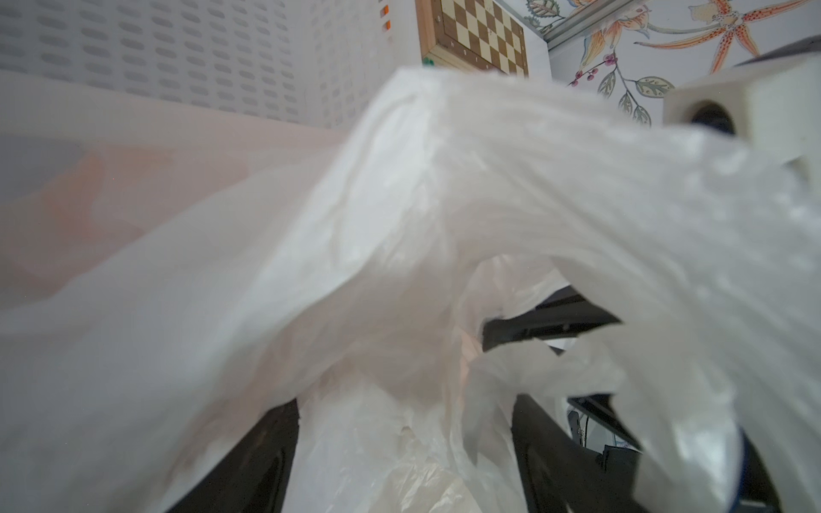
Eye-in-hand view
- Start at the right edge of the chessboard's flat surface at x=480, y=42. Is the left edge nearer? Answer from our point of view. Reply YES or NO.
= YES
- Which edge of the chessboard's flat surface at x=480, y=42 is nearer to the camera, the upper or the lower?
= the lower edge
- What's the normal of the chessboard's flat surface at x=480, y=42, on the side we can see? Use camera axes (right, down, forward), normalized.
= x=0.66, y=-0.09, z=-0.74
